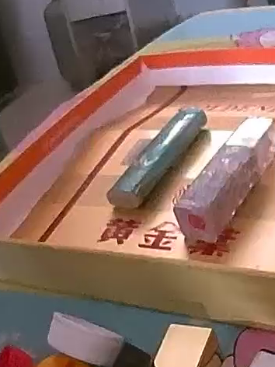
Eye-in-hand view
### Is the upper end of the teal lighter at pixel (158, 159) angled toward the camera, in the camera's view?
Nope.

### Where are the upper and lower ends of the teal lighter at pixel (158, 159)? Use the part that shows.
(202, 109) and (116, 210)

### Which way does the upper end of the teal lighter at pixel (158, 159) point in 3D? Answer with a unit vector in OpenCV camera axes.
(0.53, -0.64, 0.56)

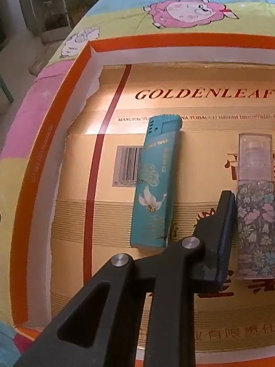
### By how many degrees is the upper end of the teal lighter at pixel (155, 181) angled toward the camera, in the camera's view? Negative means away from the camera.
-22

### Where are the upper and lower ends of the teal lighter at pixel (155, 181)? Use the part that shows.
(165, 112) and (151, 249)

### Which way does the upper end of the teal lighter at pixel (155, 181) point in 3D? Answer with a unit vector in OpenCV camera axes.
(0.14, -0.94, 0.32)

